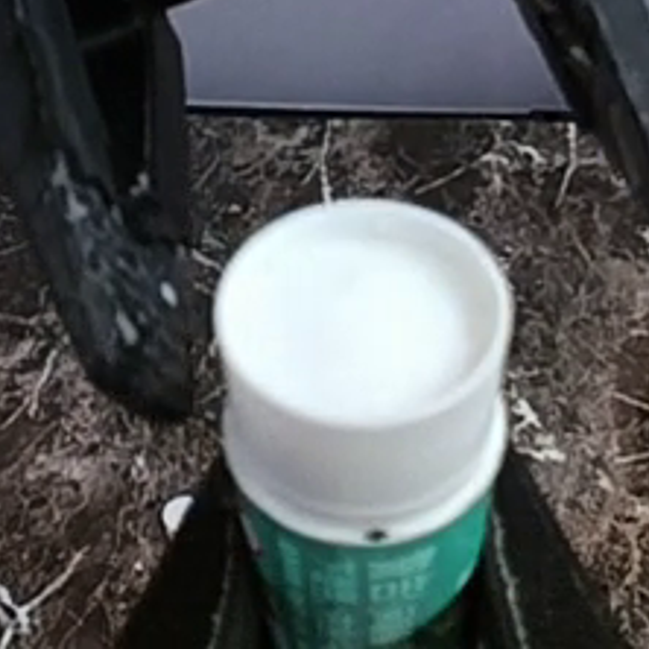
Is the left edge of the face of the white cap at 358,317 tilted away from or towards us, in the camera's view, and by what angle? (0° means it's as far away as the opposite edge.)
away from us by 1°
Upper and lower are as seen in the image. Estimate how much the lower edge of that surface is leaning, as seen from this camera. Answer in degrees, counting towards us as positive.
32
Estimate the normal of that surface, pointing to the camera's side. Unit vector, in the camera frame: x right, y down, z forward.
x=-0.04, y=-0.52, z=-0.86
